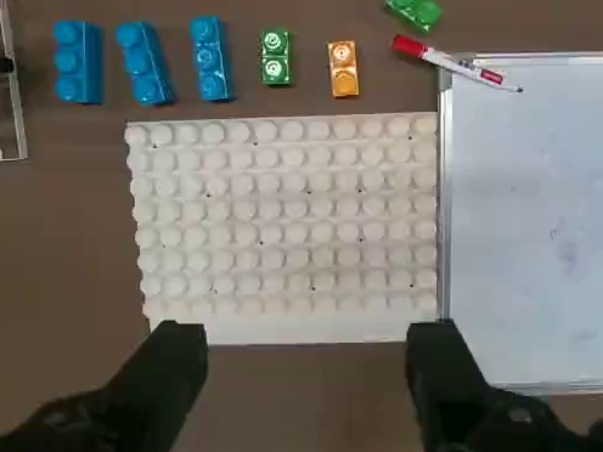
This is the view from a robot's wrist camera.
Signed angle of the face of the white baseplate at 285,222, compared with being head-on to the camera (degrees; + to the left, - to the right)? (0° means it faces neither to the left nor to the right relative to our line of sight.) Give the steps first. Normal (right, down, forward): (-0.11, 0.24, -0.96)
Result: 8
